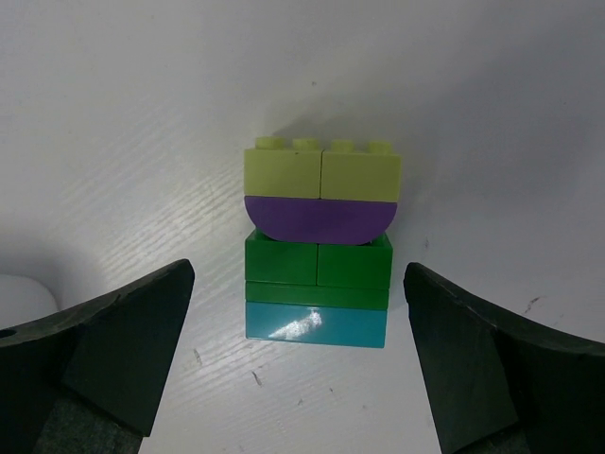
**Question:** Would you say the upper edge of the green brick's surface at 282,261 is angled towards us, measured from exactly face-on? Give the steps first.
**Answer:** Normal (right, down, forward): [-0.11, 0.26, -0.96]
Result: yes

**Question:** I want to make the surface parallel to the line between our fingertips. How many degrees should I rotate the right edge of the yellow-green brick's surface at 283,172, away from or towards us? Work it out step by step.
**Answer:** Normal (right, down, forward): [-0.11, 0.19, -0.98]
Line between the fingertips: [1.00, 0.00, -0.03]
Result: turn it 5° away from us

